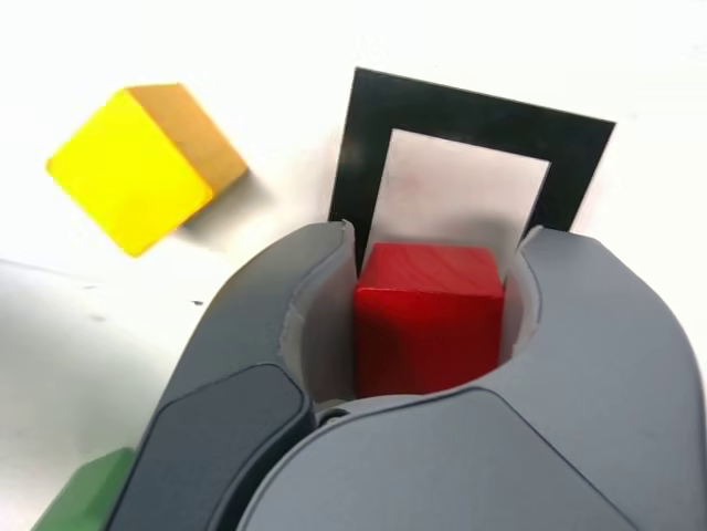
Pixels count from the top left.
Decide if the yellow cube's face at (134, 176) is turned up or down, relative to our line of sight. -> Down.
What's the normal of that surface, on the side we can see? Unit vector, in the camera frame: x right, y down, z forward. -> x=-0.04, y=0.41, z=-0.91
